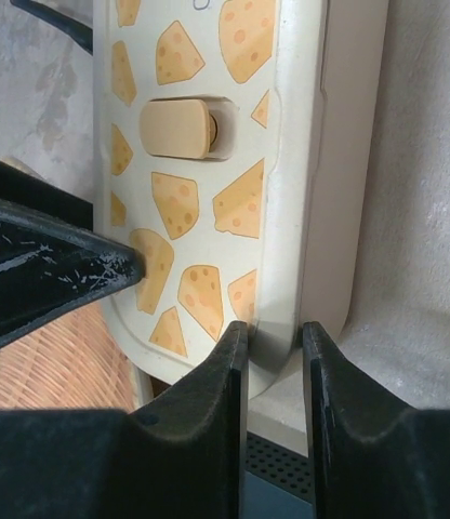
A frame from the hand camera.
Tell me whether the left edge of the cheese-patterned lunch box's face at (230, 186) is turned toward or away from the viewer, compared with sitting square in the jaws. away from the viewer
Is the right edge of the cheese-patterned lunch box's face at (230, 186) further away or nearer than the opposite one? nearer
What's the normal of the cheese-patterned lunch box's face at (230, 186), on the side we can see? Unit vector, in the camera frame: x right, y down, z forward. [-0.68, 0.11, -0.72]
